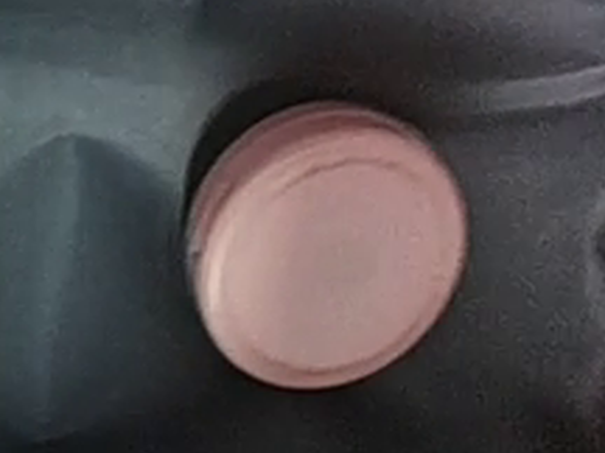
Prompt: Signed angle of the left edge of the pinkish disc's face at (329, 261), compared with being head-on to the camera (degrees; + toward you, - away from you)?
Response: 21

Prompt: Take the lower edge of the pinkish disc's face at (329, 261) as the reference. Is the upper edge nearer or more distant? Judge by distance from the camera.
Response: nearer

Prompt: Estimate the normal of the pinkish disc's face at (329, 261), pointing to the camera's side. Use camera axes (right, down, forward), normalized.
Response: x=0.31, y=0.36, z=-0.88

